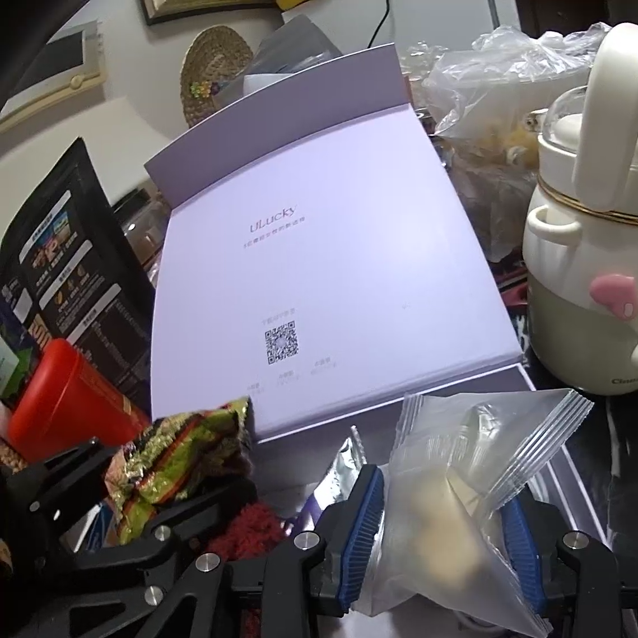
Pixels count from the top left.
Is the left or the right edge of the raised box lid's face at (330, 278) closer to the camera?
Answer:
the right edge
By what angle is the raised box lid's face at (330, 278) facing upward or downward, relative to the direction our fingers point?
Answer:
27° upward
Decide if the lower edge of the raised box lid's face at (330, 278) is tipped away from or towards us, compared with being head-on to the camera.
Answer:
towards us
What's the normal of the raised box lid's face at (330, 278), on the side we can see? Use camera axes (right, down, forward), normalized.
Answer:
[-0.40, -0.37, -0.84]
